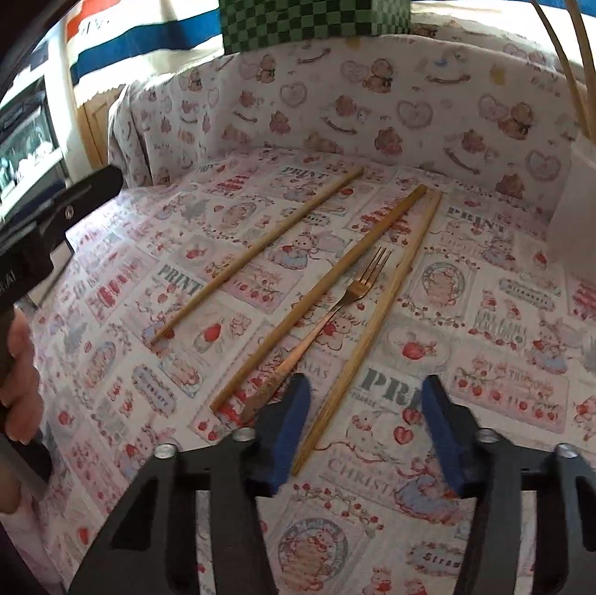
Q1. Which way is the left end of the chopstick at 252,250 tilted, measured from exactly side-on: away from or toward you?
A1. toward

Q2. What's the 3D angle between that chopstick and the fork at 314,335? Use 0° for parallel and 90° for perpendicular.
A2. 2°

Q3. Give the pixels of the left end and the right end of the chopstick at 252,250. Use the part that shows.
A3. 154,347 and 363,168

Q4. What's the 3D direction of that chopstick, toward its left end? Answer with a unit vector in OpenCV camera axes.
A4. [-0.63, 0.66, -0.40]

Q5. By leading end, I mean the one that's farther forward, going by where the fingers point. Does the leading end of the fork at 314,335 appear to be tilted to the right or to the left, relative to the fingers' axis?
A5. right

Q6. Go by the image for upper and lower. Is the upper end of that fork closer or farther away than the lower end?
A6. farther away

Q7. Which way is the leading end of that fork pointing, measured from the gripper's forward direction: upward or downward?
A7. up

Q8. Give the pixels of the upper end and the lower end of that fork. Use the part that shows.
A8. 391,251 and 239,421

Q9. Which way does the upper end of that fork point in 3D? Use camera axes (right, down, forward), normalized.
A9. [0.66, -0.64, 0.38]

